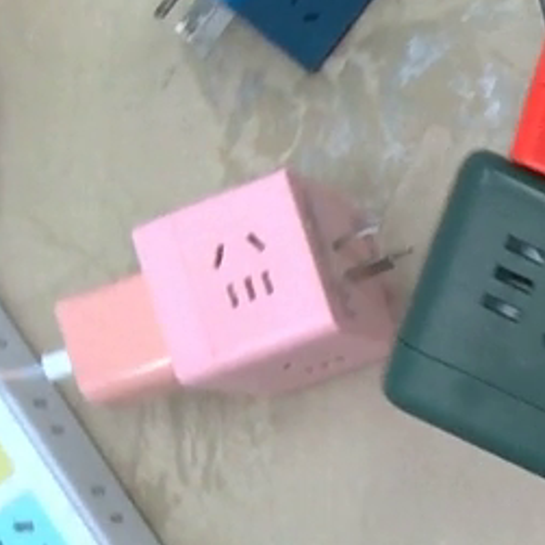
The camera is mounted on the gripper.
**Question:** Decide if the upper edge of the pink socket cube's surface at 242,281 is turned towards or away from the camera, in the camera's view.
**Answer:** away from the camera

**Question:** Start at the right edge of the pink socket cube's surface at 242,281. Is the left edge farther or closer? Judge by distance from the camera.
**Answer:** farther

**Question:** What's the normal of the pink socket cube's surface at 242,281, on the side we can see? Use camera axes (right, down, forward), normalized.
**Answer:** [-0.50, -0.18, -0.85]

